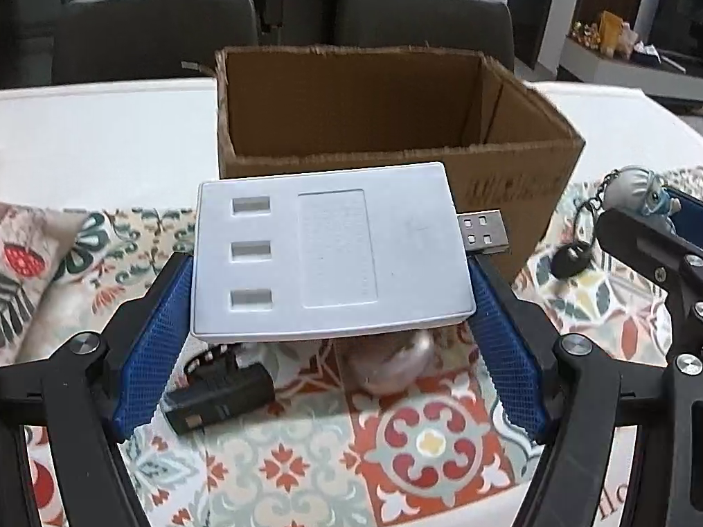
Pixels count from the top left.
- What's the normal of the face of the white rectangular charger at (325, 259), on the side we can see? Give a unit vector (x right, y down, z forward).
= (0.00, -0.29, -0.96)
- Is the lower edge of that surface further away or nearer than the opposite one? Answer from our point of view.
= nearer
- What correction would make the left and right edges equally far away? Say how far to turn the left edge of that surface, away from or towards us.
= turn it 3 degrees towards us
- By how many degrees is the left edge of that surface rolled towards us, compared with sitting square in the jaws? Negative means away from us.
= -3
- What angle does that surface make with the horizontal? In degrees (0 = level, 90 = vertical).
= 25 degrees
